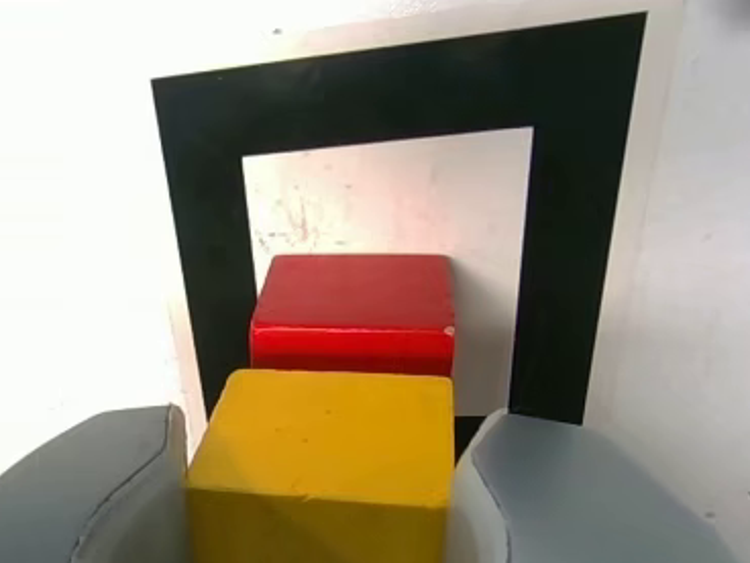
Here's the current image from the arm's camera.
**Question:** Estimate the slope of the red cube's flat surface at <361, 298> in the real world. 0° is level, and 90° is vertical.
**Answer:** 90°.

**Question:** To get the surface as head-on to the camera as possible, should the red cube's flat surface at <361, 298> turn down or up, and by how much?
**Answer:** Turn it 66° down.

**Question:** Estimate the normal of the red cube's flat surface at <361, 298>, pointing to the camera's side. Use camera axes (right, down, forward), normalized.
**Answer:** (0.03, -0.92, -0.39)

